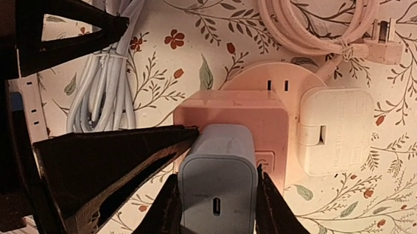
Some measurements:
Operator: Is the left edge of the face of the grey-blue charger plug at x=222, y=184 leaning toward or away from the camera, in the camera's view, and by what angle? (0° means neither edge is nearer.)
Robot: away by 4 degrees
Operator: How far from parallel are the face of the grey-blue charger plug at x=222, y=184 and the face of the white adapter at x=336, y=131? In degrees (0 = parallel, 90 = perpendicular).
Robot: 2 degrees
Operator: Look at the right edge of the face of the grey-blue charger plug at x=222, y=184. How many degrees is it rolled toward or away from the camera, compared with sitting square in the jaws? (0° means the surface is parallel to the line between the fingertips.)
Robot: toward by 5 degrees
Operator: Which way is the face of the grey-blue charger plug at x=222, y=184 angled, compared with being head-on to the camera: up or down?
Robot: down
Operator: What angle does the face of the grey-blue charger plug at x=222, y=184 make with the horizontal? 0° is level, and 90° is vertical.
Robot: 1 degree
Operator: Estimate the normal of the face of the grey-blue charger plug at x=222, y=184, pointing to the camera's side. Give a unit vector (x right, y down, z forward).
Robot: (-0.11, 0.24, -0.96)
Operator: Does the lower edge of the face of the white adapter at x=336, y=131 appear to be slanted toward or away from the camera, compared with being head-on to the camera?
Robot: away
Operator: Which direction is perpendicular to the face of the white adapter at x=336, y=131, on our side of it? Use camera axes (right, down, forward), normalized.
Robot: (-0.14, 0.24, -0.96)
